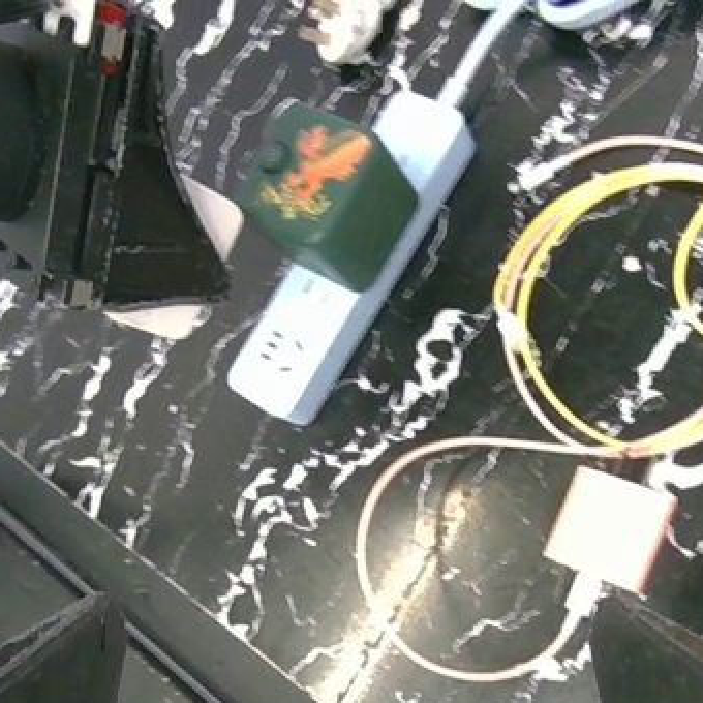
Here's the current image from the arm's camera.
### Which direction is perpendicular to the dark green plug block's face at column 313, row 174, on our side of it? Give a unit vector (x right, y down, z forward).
[-0.42, -0.31, -0.86]

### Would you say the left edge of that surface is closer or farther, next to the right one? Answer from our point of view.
farther

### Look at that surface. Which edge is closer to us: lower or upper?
lower

